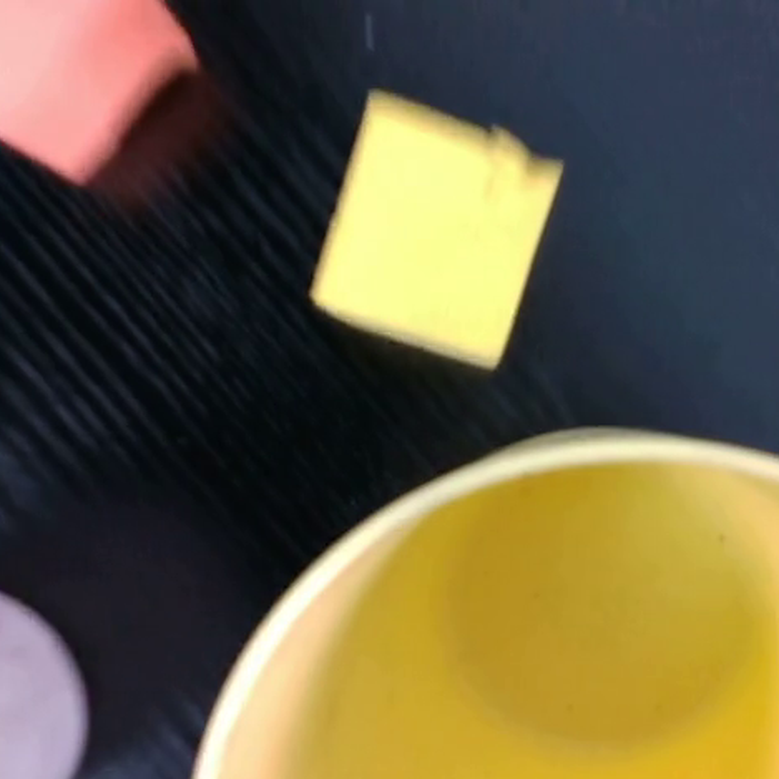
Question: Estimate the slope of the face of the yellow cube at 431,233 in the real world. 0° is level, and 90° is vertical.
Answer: 1°.

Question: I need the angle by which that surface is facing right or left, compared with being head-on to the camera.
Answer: Left by 2°.

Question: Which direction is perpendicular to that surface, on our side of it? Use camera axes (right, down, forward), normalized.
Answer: x=-0.07, y=-0.01, z=-1.00

